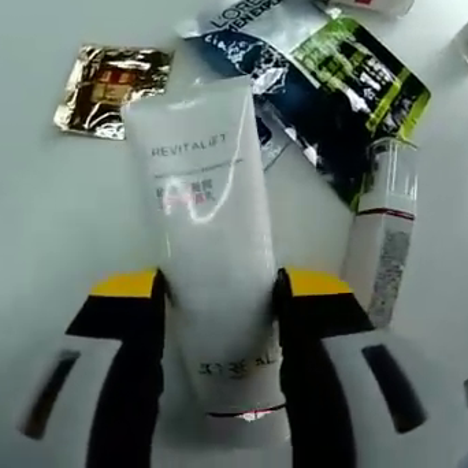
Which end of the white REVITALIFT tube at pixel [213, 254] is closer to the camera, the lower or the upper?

the upper end

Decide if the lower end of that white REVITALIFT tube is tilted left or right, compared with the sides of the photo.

right

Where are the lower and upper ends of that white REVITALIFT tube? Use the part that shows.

[244, 415] and [186, 86]

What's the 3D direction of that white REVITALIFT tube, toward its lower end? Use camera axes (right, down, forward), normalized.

(0.15, 0.95, 0.28)

